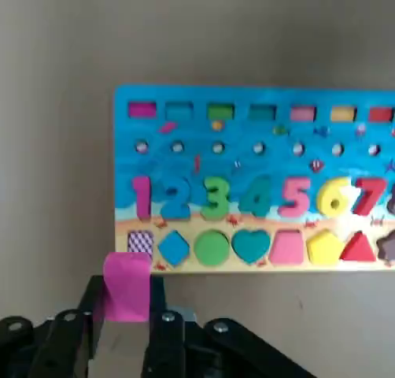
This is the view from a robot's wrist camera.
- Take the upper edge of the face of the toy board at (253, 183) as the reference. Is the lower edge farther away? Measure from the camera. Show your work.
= Normal (right, down, forward): [0.21, 0.20, -0.96]
Result: Yep
